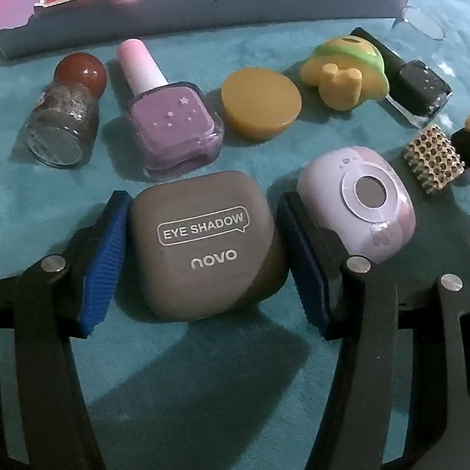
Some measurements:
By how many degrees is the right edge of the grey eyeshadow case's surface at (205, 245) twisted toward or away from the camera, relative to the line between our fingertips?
1 degree away.
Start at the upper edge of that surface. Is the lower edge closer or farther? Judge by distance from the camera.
Closer.
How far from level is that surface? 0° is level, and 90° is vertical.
8 degrees.
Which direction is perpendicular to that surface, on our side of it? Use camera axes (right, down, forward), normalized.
x=0.12, y=-0.19, z=-0.98
